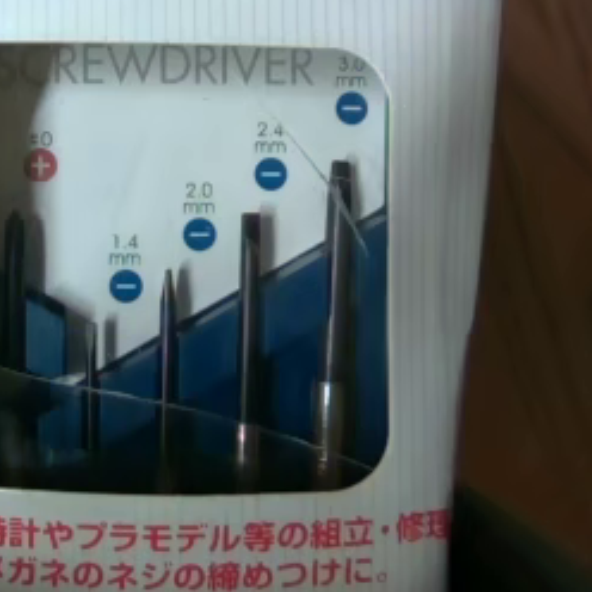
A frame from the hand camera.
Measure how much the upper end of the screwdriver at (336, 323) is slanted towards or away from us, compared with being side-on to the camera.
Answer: 1° away
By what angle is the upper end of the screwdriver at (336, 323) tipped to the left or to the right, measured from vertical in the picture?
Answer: 3° right
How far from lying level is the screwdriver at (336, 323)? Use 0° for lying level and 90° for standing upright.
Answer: 5°
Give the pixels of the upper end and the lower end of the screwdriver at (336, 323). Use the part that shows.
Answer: (343, 161) and (328, 489)
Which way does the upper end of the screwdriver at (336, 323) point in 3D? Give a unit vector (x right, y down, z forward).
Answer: (0.05, -1.00, 0.05)
